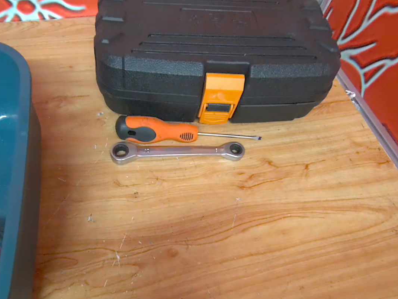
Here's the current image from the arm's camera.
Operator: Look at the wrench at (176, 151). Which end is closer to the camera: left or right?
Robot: the left end
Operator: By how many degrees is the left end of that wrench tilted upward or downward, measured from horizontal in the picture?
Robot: 1° downward
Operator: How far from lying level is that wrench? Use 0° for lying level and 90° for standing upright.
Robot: 1°
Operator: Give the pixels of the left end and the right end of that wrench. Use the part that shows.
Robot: (110, 152) and (244, 151)
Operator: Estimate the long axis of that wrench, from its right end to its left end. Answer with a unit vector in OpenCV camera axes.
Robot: x=-0.97, y=0.00, z=-0.23
